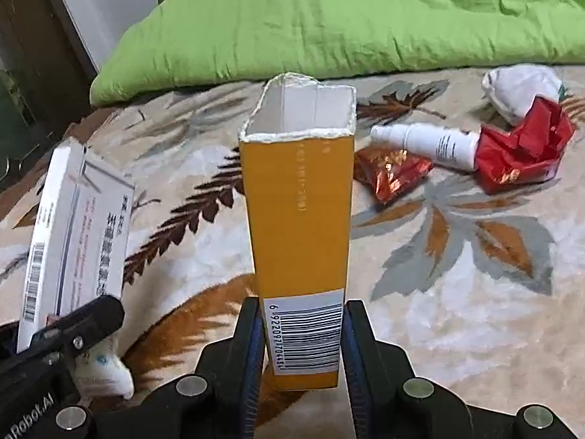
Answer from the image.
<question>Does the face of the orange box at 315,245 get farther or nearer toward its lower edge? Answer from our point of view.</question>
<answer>farther</answer>
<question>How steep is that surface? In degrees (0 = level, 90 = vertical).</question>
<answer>89 degrees</answer>
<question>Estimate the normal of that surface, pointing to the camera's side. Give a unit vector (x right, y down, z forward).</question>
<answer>x=0.02, y=0.57, z=-0.82</answer>
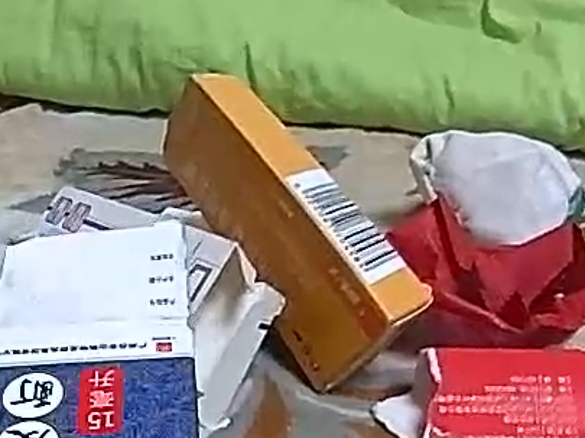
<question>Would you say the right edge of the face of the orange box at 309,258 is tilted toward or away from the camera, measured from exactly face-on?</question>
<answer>toward</answer>
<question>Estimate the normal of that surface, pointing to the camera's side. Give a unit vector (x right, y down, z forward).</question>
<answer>x=-0.65, y=0.24, z=-0.72</answer>
